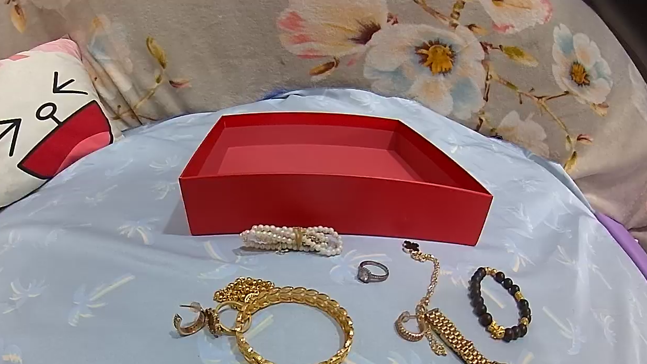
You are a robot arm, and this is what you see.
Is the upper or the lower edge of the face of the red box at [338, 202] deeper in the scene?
Lower.
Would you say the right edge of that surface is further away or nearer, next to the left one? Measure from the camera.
Further away.
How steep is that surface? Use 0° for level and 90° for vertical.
89 deg.
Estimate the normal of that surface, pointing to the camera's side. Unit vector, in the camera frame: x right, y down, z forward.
[0.12, 0.39, -0.91]
